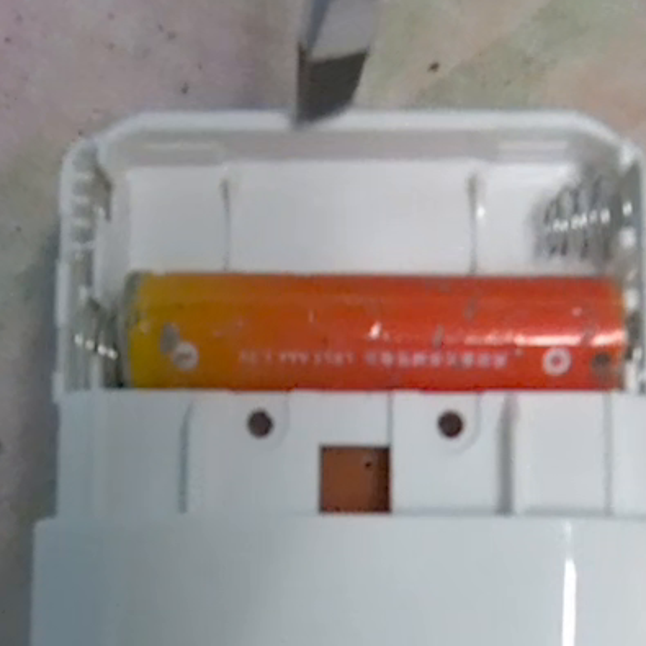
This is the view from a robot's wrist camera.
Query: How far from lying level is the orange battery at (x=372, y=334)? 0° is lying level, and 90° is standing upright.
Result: 11 deg
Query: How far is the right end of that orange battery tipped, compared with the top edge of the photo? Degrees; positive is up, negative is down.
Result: -1
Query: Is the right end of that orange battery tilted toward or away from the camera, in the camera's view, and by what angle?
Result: 0 deg
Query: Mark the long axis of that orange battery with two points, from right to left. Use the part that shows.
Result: (x=629, y=337) and (x=118, y=331)
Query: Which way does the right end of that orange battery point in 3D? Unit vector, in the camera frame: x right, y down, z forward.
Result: (1.00, 0.01, -0.05)
